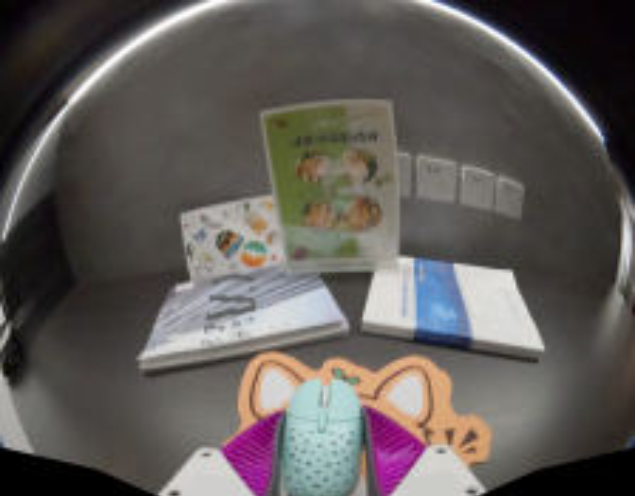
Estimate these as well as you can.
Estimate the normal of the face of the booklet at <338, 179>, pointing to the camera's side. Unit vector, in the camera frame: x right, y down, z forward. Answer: x=-0.09, y=0.36, z=-0.93
